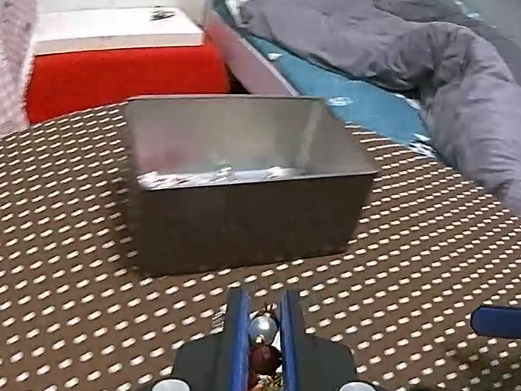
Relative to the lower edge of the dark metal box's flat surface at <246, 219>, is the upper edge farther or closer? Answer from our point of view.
closer
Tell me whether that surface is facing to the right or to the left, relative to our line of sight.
right
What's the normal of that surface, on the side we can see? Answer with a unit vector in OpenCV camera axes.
(0.32, 0.64, -0.70)
